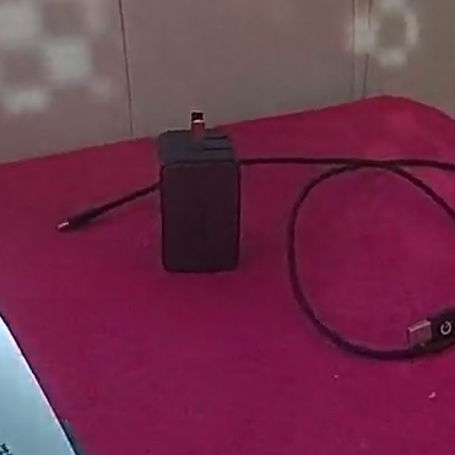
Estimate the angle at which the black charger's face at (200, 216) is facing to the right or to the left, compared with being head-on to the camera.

5 degrees right.

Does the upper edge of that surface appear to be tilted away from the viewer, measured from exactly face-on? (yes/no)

No.

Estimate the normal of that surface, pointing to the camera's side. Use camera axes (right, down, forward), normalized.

(0.11, 0.50, -0.86)

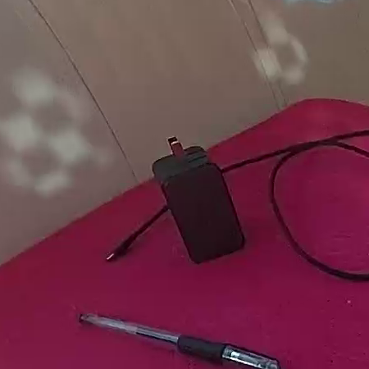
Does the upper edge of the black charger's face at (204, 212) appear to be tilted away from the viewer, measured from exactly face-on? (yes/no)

No.

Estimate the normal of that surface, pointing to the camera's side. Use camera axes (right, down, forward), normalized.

(0.19, 0.33, -0.93)

